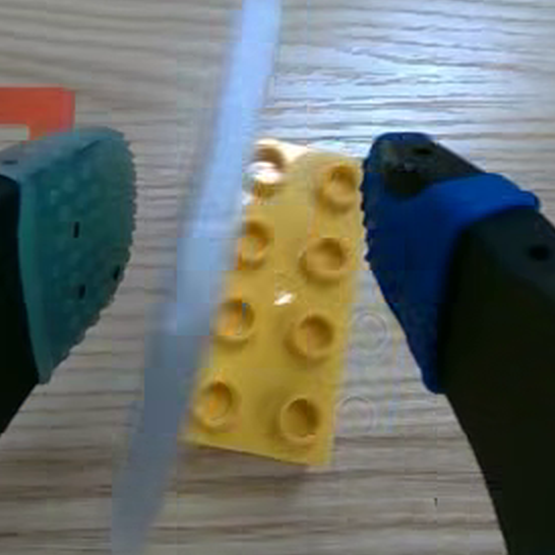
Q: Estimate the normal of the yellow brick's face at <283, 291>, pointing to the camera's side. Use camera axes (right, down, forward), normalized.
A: x=0.16, y=-0.21, z=-0.96
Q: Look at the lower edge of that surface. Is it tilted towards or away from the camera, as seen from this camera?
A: towards
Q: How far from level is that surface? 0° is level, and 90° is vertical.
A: 2 deg
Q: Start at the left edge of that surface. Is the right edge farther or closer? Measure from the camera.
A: farther
